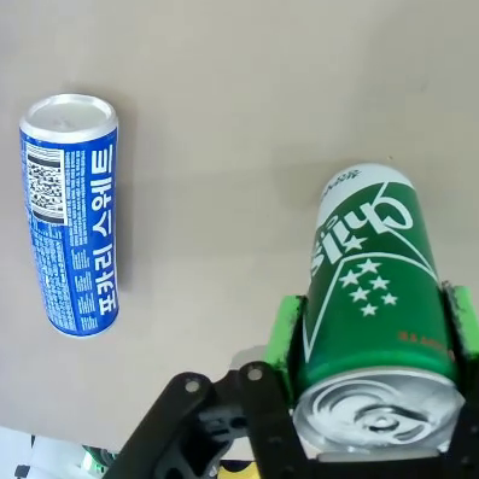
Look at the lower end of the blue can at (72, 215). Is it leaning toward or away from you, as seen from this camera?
Away.
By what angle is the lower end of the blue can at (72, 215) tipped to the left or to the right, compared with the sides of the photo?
Right by 4°.
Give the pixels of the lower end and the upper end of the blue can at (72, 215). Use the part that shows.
(88, 335) and (71, 94)
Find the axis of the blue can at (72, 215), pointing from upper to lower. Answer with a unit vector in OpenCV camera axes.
(-0.14, 0.80, 0.59)
